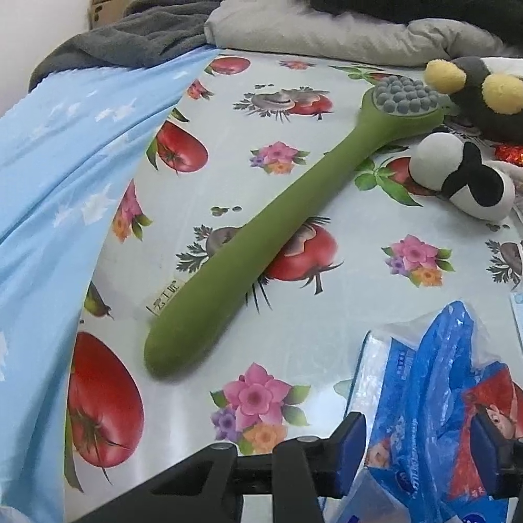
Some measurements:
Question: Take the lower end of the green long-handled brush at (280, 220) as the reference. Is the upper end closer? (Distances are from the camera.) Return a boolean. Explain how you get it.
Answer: Ends: upper (427, 83); lower (156, 378)
Axis, lower to upper (right, down, forward): (0.54, -0.64, 0.55)
Result: False

